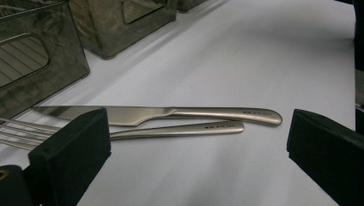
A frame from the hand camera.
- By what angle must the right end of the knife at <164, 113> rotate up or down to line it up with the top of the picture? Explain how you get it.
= Ends: right <281, 114>; left <32, 112>
Result: Turn it 1 degree up
